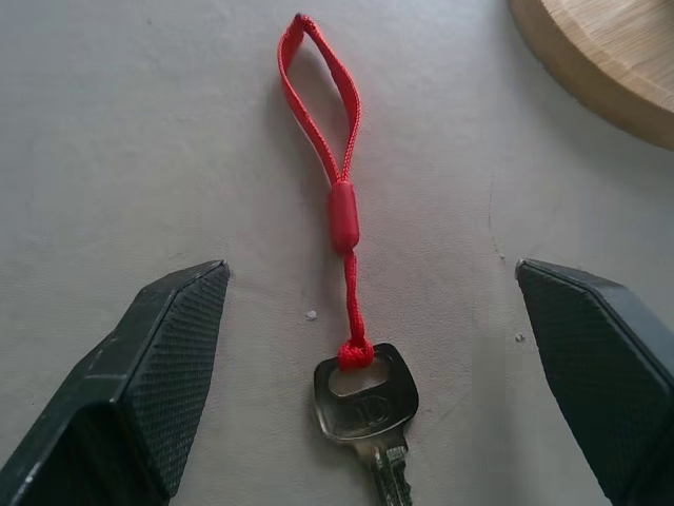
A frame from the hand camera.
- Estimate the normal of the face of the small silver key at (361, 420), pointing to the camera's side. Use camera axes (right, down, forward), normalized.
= x=0.11, y=-0.34, z=-0.93
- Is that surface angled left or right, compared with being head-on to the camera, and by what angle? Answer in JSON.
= {"direction": "right", "degrees": 9}
